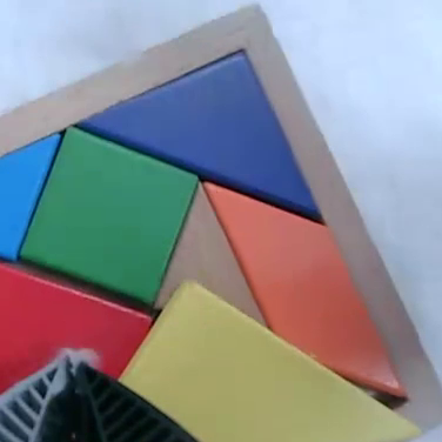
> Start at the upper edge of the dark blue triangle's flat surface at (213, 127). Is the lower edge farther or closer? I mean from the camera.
closer
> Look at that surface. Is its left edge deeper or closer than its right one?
closer
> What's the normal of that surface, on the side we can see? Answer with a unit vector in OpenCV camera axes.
[0.31, -0.15, -0.94]
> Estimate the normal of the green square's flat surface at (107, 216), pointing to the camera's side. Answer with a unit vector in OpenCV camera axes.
[0.28, -0.15, -0.95]
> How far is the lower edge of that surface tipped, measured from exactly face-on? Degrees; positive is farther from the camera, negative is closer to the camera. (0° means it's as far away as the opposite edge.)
-9
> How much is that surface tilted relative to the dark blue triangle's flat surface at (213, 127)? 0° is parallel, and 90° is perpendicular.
2 deg
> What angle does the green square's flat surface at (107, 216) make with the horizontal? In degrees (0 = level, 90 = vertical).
1 deg
